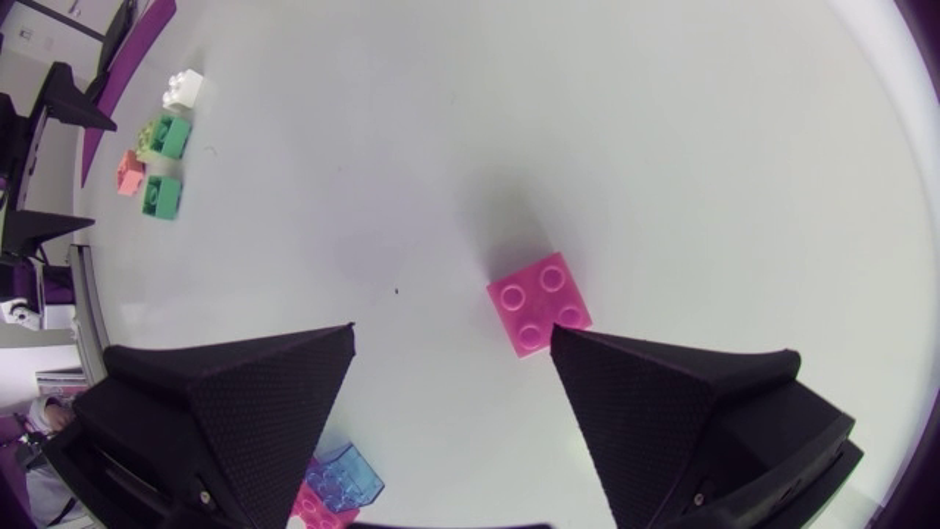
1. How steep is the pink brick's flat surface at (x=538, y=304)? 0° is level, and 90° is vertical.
8 deg
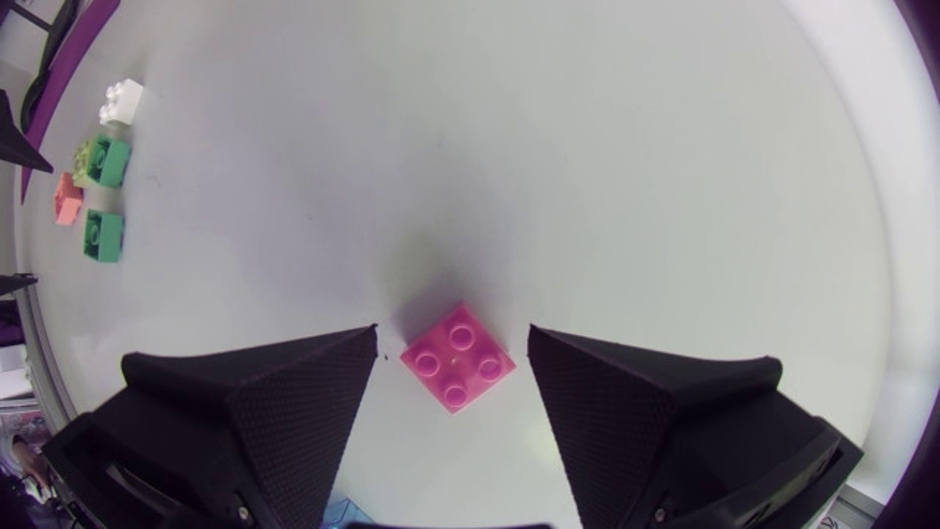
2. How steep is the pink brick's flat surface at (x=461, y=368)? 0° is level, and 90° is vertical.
20 deg
